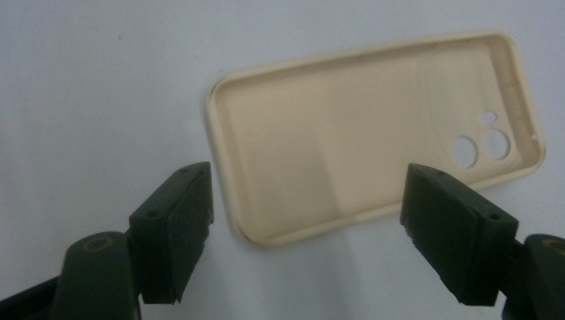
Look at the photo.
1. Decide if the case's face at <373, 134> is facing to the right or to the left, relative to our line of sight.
To the right.
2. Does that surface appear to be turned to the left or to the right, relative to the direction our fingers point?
To the right.
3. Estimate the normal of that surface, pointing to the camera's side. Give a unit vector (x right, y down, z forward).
x=0.15, y=-0.08, z=-0.98
